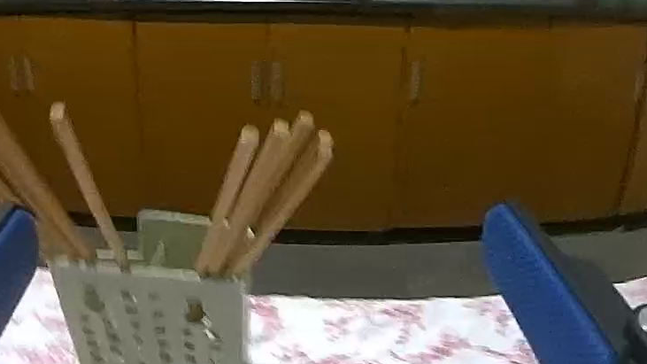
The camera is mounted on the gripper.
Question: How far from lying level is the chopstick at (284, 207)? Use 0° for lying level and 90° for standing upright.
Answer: 60°

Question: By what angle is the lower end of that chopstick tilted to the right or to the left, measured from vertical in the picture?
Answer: to the left by 35°

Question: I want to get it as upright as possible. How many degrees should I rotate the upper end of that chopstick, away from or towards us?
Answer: turn it away from us by 21°

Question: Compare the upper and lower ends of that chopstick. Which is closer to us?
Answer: the upper end

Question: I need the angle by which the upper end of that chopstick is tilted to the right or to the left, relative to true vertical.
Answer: to the right by 24°

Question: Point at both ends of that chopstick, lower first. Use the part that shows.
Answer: (234, 278) and (333, 135)

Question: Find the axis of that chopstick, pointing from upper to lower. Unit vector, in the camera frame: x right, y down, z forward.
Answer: [-0.44, 0.62, 0.65]

